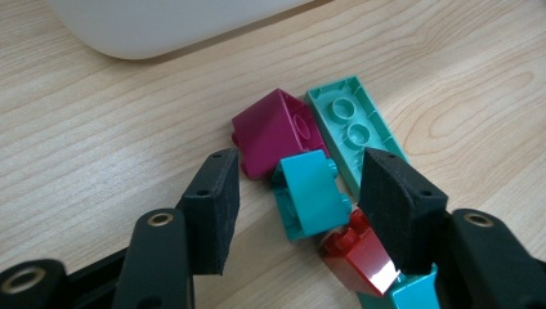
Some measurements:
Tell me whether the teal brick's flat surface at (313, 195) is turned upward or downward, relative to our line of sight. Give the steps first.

Normal (right, down, forward): x=0.12, y=-0.35, z=-0.93
Result: Up

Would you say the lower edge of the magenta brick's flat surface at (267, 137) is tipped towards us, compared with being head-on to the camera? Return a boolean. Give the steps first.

Normal (right, down, forward): x=-0.54, y=-0.09, z=-0.84
Result: True

